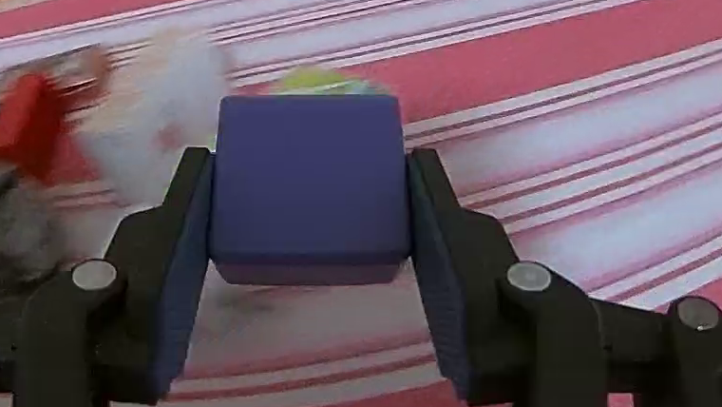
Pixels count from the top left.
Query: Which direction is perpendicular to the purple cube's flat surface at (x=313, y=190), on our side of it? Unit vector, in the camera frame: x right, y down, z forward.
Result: (0.07, -0.34, -0.94)
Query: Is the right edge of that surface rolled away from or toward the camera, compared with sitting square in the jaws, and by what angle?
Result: toward the camera by 1 degree
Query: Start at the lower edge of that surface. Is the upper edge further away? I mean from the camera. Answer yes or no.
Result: yes
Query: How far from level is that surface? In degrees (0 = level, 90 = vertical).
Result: 24 degrees
